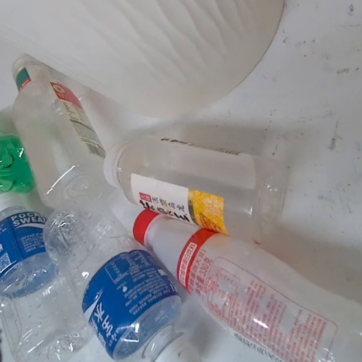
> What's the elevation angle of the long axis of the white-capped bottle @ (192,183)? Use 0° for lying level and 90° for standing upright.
1°
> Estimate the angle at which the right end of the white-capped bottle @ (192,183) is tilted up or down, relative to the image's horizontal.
down by 18°
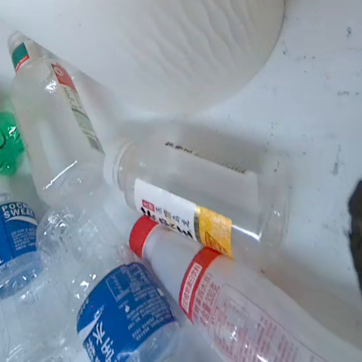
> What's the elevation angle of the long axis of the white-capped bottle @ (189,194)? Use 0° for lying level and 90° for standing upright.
1°
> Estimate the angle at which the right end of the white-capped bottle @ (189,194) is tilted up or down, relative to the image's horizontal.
down by 24°
